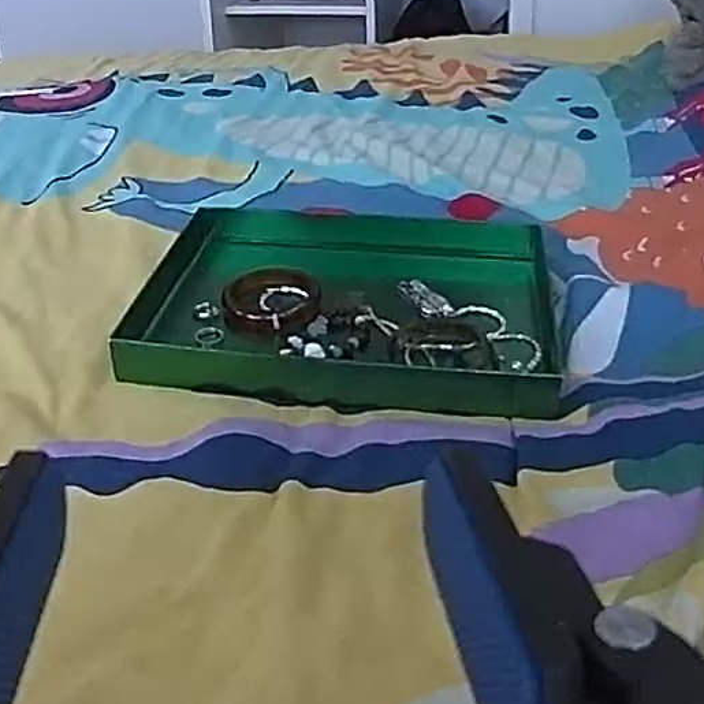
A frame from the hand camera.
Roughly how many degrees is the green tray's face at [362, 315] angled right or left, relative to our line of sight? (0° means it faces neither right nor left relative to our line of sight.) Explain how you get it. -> Normal (right, down, forward): x=0.00, y=-0.83, z=-0.56
Result: 0°
